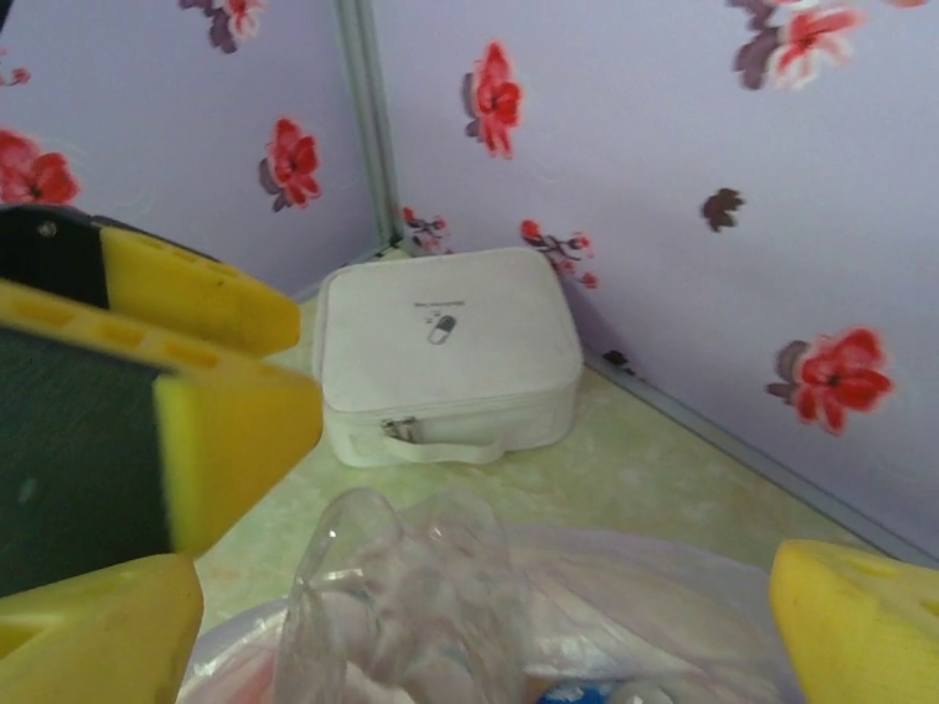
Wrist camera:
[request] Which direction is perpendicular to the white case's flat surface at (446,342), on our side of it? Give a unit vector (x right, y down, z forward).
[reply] x=-0.05, y=-0.68, z=-0.73
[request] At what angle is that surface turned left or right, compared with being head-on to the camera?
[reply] left by 6°
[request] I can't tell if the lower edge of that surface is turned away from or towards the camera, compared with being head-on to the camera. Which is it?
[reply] towards
